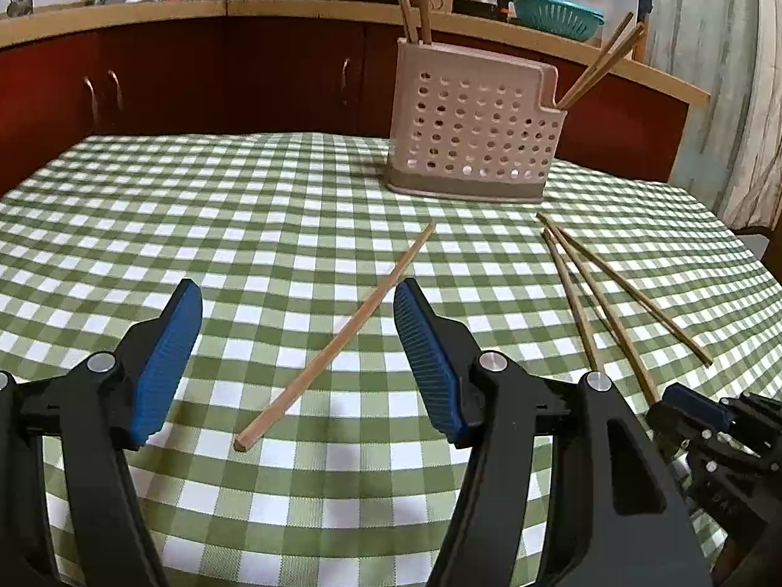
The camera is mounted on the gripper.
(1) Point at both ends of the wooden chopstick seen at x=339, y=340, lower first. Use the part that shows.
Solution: x=235, y=449 and x=434, y=222
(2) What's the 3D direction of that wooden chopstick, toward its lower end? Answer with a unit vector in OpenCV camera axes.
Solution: x=-0.41, y=0.54, z=-0.74
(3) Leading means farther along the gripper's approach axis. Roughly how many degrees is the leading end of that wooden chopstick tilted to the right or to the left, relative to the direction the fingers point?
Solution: right by 37°
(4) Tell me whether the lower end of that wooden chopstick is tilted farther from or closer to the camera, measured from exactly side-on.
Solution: closer
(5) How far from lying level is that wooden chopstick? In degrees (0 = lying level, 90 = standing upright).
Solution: 1°
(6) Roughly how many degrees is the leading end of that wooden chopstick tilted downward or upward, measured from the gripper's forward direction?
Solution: up by 10°
